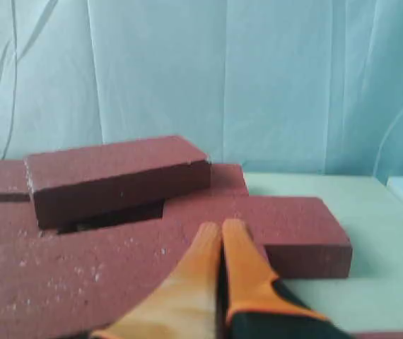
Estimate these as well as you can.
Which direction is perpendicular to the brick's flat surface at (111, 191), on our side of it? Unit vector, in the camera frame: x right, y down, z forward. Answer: x=0.48, y=0.38, z=-0.79
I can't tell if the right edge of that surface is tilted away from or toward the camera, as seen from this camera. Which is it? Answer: away from the camera
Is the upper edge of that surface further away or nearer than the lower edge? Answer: nearer
